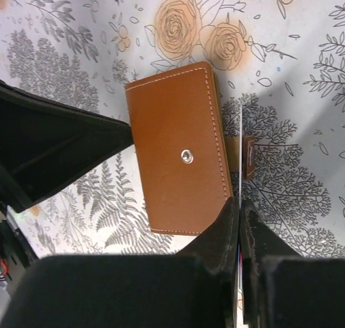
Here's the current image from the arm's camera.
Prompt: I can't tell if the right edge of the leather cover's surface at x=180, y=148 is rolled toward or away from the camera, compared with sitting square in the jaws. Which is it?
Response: Toward the camera

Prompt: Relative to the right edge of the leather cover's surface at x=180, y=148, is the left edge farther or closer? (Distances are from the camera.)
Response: Farther

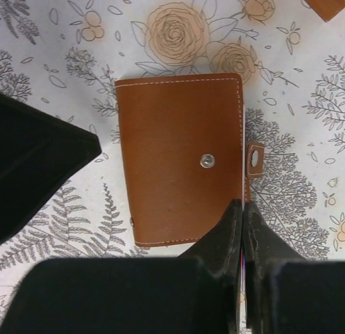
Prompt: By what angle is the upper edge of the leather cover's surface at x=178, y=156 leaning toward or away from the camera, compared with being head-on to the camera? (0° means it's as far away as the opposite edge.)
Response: Toward the camera by 6 degrees

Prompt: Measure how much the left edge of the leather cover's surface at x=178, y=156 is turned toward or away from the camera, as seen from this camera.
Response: Away from the camera by 6 degrees

